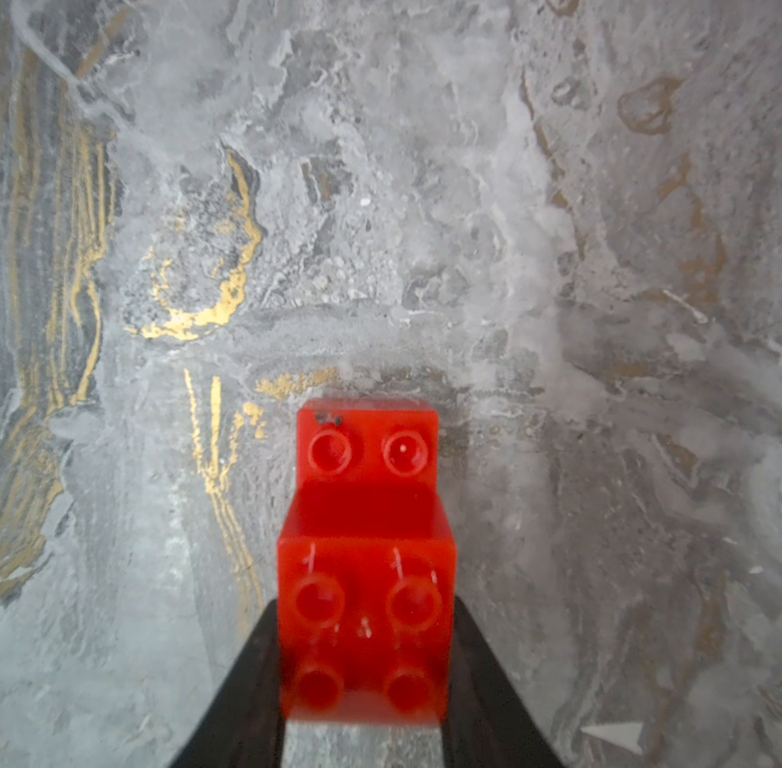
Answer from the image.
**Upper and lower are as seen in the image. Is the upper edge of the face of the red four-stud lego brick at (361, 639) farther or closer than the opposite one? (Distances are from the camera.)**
Closer.

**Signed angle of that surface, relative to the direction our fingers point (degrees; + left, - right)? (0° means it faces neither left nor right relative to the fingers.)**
0

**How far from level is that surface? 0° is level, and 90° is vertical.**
3 degrees.

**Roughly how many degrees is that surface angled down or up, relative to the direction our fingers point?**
22 degrees up.

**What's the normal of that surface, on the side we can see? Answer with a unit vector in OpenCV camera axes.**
(0.05, 0.08, -1.00)

